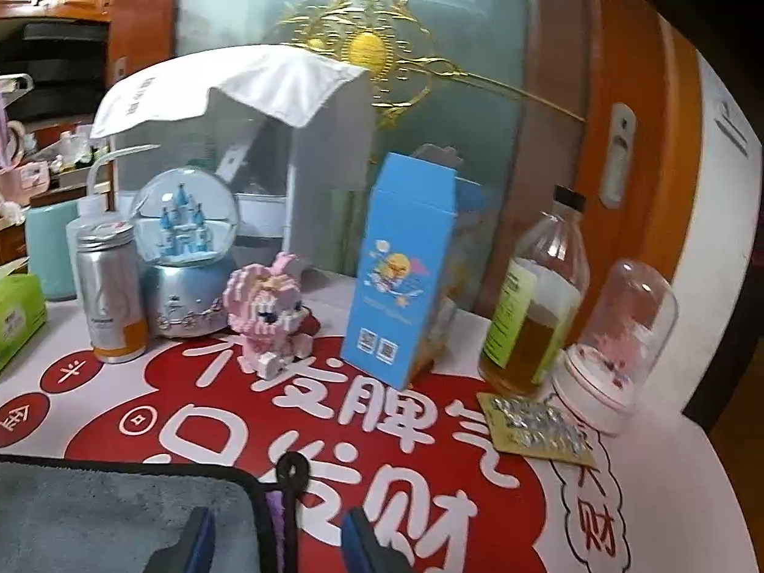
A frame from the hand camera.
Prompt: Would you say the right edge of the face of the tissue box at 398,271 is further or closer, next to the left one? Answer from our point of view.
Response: Closer

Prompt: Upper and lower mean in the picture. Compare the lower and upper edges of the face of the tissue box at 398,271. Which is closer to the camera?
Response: The upper edge

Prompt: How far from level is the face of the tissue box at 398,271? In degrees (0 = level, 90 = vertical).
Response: 90 degrees

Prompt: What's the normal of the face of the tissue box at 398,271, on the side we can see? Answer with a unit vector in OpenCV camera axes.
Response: [-0.46, 0.22, -0.86]

